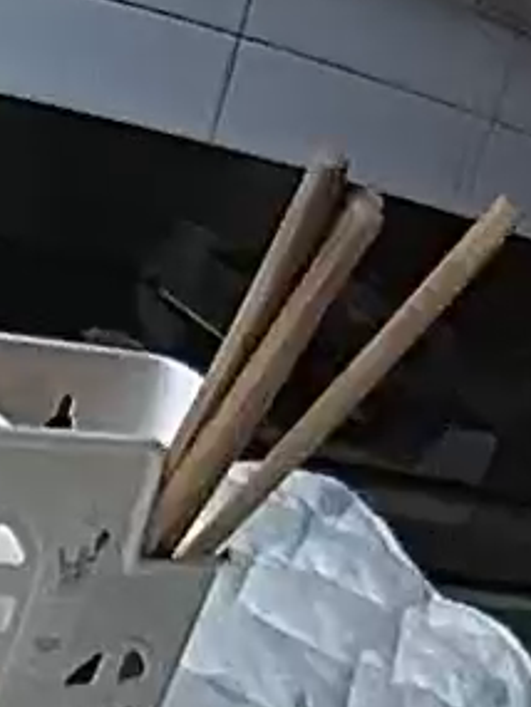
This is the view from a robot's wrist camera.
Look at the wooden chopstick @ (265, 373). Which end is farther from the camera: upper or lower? The lower end.
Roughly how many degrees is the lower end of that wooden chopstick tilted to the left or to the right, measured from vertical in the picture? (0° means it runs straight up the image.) 32° to the left.
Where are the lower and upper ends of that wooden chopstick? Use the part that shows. (149, 552) and (376, 193)
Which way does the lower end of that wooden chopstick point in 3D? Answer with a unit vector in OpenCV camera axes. [-0.41, 0.64, 0.65]
